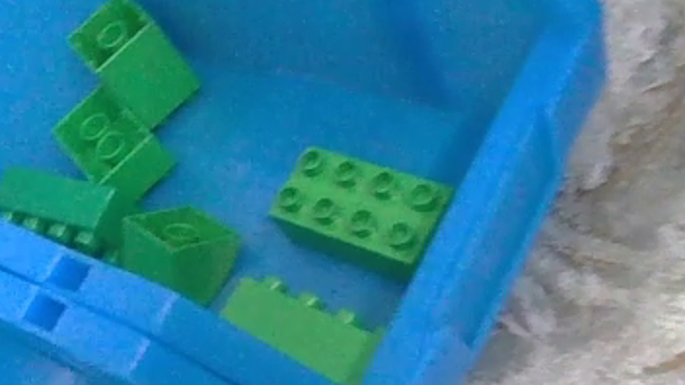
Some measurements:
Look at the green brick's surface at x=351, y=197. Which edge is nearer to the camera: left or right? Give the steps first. Normal (right, down, forward): x=-0.36, y=-0.53, z=-0.76
Result: right
